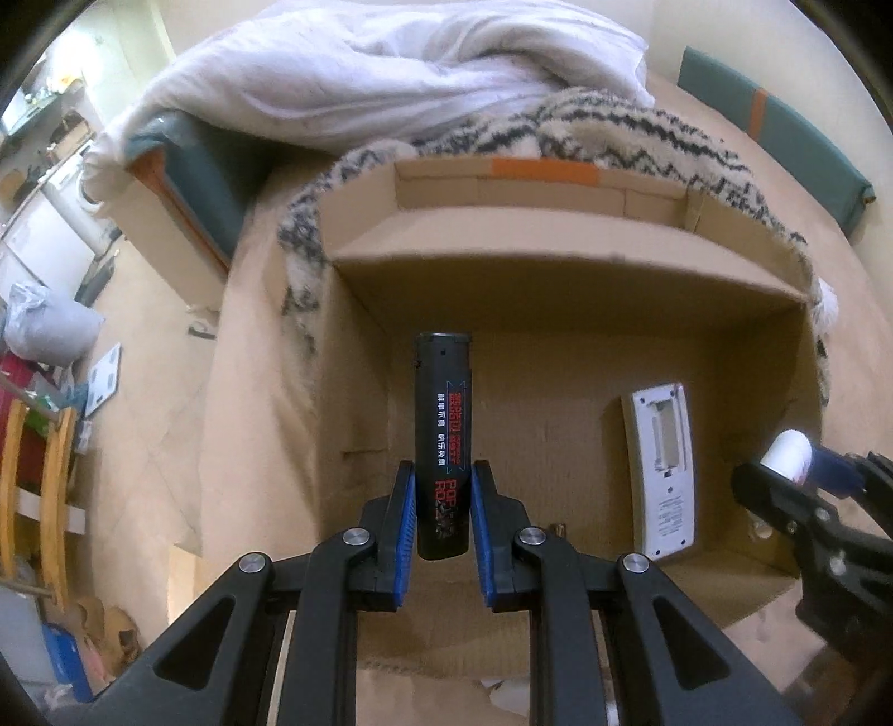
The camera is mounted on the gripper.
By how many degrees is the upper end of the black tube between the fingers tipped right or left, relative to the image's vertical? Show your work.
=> Ends: upper column 439, row 332; lower column 444, row 560
Result: Left by 1°.
